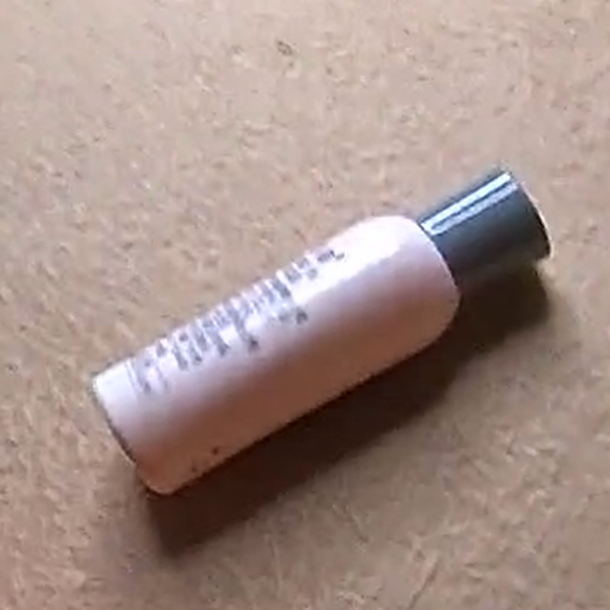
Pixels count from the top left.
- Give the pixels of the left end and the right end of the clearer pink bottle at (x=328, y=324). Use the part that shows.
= (x=121, y=454) and (x=533, y=200)
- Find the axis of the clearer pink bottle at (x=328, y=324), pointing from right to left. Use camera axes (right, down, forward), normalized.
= [-0.84, 0.53, -0.14]
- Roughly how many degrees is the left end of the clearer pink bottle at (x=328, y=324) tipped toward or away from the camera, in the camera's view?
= Toward by 9 degrees.
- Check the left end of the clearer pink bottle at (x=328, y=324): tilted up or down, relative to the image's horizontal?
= Down.
